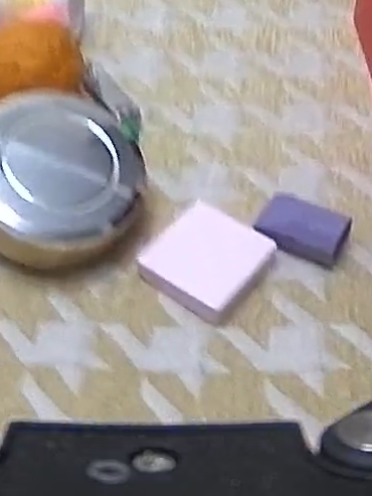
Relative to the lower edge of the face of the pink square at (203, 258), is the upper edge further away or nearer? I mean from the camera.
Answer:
further away
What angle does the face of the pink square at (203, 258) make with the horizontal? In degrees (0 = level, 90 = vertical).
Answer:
2°
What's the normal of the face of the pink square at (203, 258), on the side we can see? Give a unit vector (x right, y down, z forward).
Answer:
[-0.04, -0.59, -0.81]
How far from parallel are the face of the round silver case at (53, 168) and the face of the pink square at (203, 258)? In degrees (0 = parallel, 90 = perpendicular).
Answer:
19°
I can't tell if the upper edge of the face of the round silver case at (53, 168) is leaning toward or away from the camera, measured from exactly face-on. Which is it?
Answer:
away from the camera
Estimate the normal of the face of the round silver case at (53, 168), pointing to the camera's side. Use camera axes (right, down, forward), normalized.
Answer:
[0.25, -0.44, -0.87]
